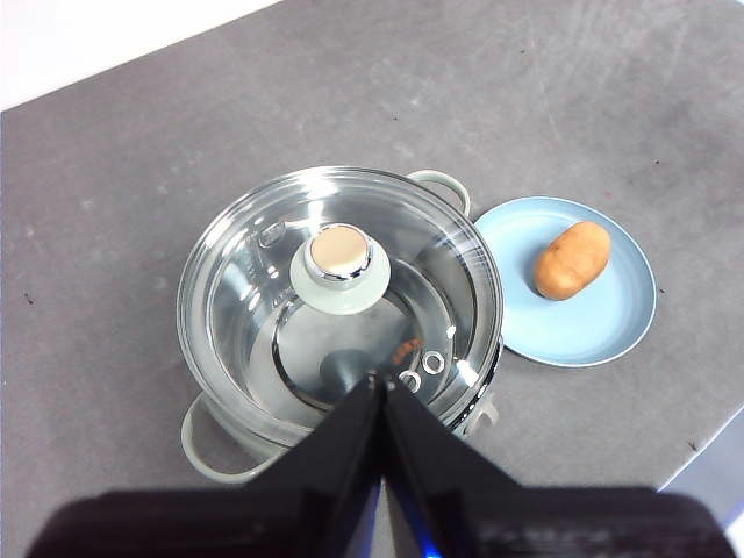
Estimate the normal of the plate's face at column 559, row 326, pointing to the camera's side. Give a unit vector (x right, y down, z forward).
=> [-0.01, -0.48, -0.88]
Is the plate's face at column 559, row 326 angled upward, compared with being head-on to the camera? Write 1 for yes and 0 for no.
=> 1
